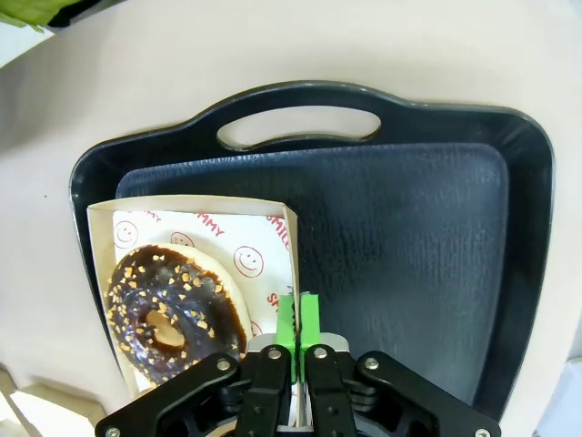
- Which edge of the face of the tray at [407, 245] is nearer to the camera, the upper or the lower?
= The upper edge.
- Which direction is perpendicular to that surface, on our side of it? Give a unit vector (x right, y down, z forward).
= x=-0.09, y=0.23, z=-0.97
